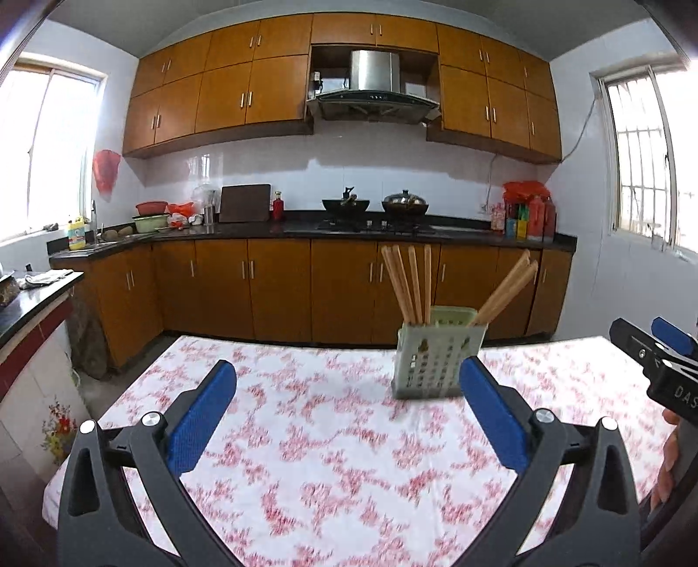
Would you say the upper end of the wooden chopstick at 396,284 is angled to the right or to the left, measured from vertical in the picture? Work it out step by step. Ends: upper 383,245; lower 408,323
Result: Left
